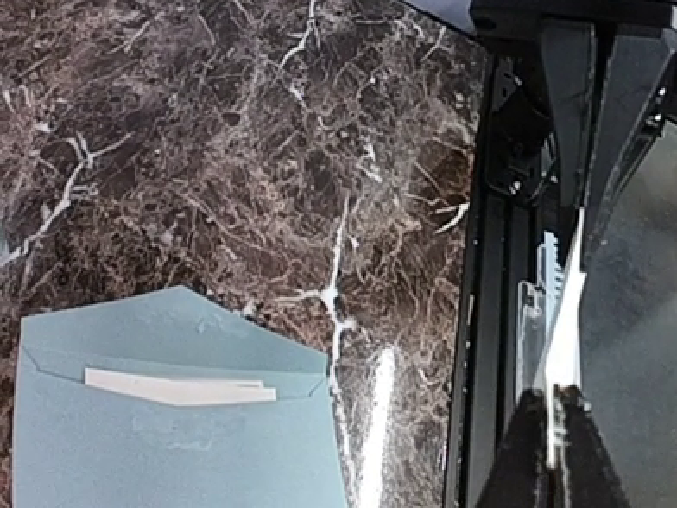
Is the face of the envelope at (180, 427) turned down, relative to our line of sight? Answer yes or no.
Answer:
No
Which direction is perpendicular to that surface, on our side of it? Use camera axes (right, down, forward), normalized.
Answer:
(0.33, -0.45, -0.83)
